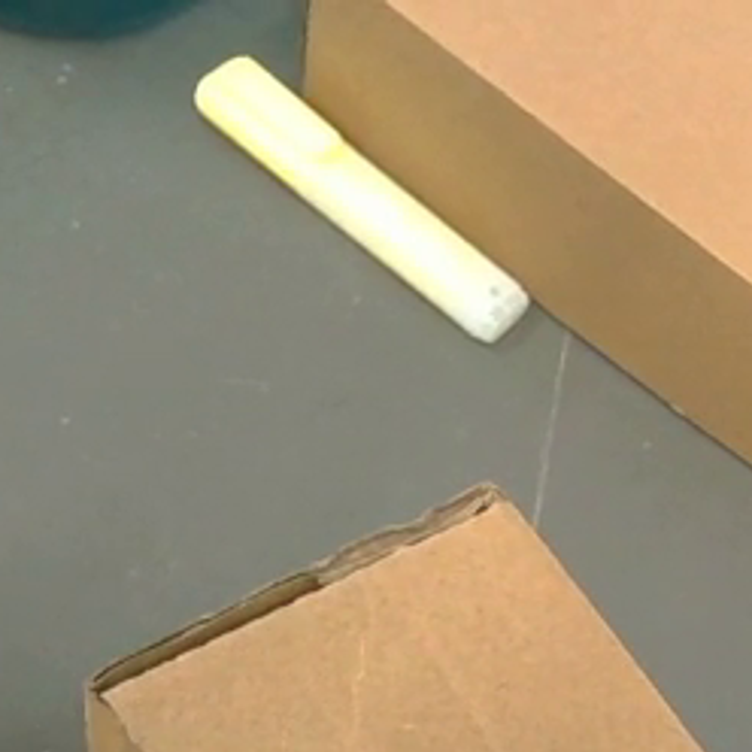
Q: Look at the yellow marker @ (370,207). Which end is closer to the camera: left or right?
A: right
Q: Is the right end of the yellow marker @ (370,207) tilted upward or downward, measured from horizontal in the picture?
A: down
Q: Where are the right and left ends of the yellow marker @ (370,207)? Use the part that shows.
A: (514,324) and (206,73)
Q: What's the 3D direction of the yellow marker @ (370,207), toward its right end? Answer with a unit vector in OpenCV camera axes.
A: (0.75, 0.59, -0.28)
